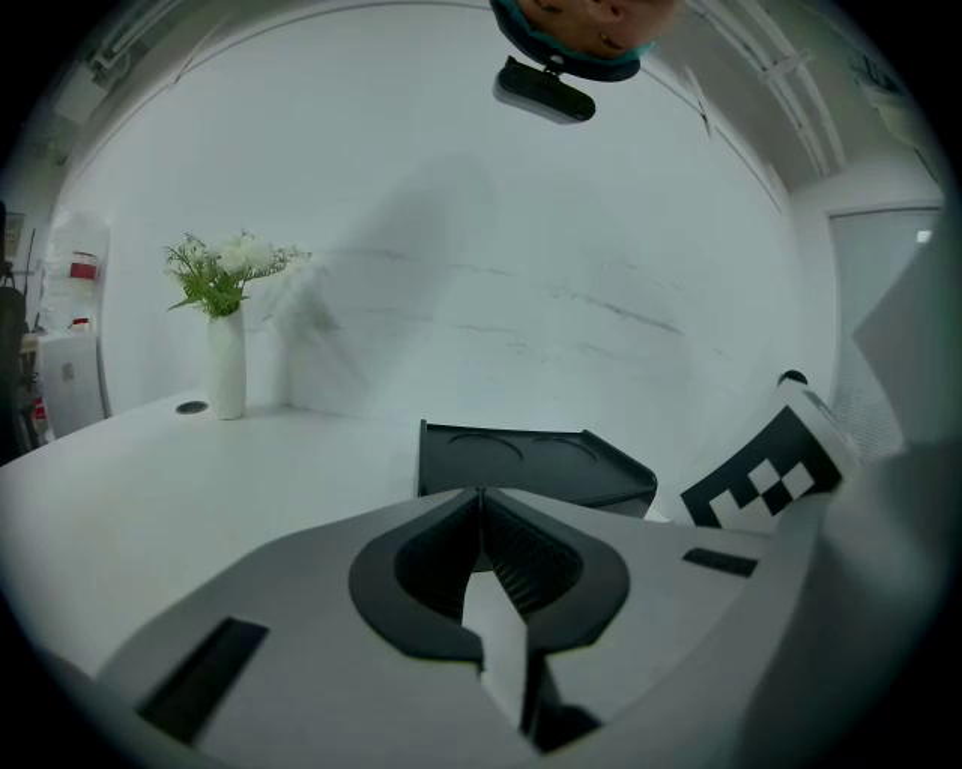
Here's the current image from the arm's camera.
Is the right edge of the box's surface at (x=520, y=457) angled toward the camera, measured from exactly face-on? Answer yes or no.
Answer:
No.
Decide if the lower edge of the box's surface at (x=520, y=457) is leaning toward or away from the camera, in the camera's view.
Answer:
Toward the camera.
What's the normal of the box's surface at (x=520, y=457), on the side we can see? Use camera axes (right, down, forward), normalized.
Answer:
x=0.17, y=-0.94, z=-0.29
